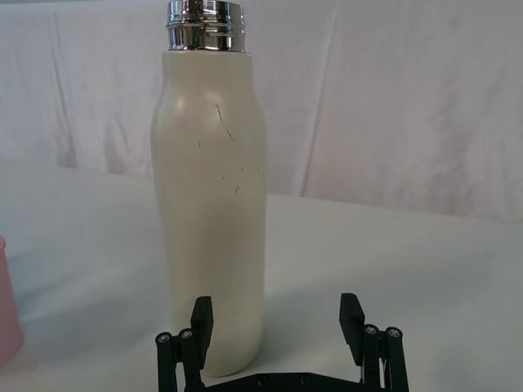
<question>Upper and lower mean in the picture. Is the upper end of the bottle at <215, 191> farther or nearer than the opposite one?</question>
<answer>nearer</answer>
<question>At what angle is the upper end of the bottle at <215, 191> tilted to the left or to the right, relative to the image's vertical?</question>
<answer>left by 6°</answer>
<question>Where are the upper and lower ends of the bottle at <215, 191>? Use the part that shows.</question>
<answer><195, 0> and <235, 373></answer>
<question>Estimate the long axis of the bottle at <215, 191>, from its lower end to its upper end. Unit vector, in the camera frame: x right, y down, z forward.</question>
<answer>x=-0.05, y=-0.95, z=-0.31</answer>
